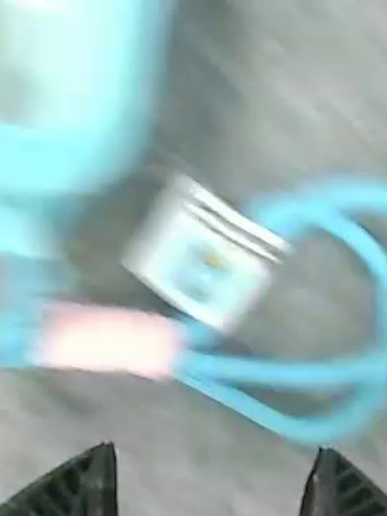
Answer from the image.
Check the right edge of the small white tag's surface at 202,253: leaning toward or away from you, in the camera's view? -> Away
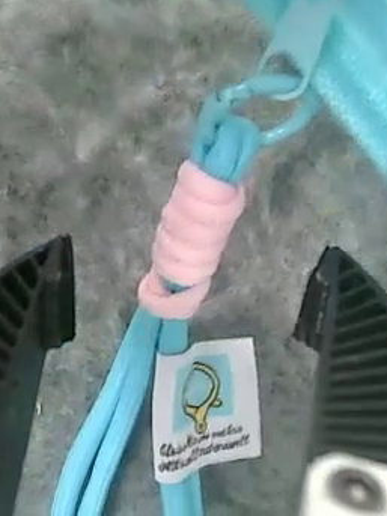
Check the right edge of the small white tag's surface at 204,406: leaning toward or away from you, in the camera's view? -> Away
